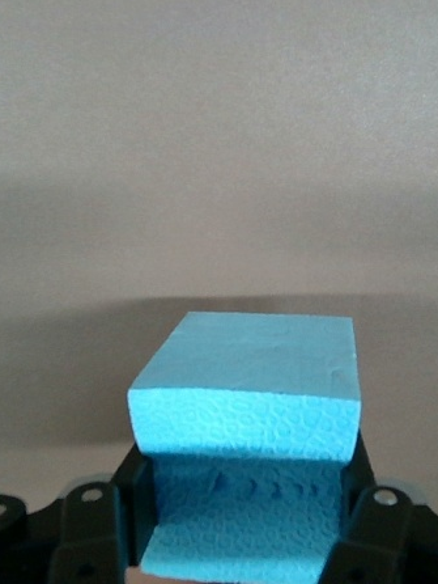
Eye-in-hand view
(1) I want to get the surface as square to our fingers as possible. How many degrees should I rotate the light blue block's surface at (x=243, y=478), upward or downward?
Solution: Turn it up by 6°
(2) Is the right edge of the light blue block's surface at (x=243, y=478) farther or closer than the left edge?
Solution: Closer
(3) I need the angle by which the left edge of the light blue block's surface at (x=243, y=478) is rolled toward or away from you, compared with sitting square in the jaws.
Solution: Away by 4°
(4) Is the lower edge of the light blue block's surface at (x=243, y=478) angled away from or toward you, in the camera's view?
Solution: Away
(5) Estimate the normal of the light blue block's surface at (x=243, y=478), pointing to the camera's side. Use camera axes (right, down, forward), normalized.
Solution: x=-0.19, y=0.23, z=-0.95
